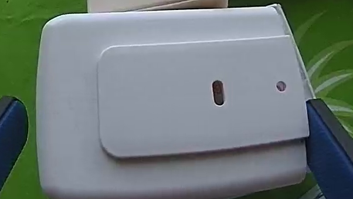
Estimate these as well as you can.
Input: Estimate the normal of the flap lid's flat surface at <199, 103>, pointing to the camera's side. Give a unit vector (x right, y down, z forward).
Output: (0.11, -0.24, -0.96)
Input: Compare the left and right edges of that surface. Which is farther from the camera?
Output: the right edge
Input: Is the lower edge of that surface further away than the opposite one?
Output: no
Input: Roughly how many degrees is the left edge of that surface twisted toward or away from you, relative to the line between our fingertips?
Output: 3 degrees toward me
